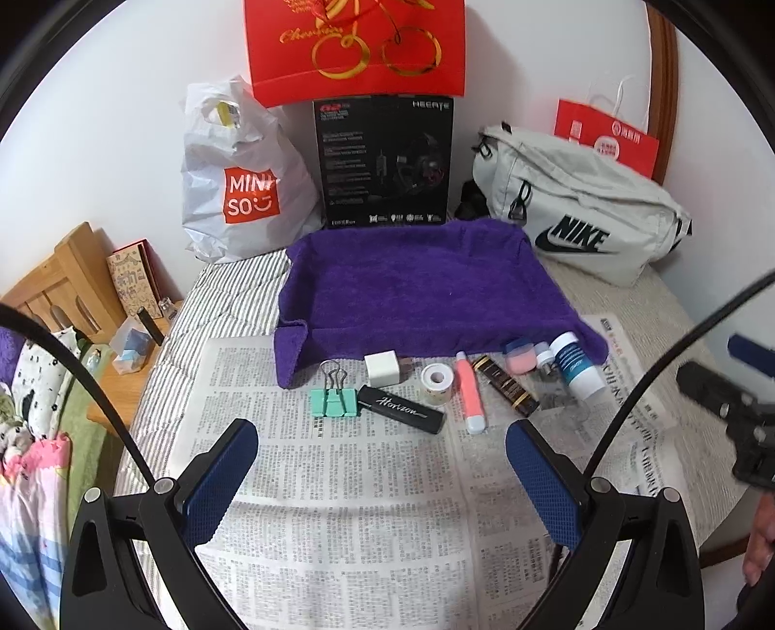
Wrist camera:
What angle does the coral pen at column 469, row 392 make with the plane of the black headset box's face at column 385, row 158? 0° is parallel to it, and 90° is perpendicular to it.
87 degrees
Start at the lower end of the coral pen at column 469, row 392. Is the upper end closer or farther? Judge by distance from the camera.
farther
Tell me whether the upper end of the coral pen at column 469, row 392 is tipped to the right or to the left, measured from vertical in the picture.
to the left
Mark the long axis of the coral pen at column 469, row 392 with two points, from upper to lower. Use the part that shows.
column 461, row 351 and column 477, row 434
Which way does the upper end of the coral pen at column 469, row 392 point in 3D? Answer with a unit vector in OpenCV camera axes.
x=-0.01, y=-0.69, z=0.72
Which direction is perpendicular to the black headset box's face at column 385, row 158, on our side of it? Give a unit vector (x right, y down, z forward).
x=0.07, y=0.69, z=-0.72
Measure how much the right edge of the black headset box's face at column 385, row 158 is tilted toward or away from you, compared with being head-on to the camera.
4 degrees away from me
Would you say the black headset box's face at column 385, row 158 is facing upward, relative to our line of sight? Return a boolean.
false
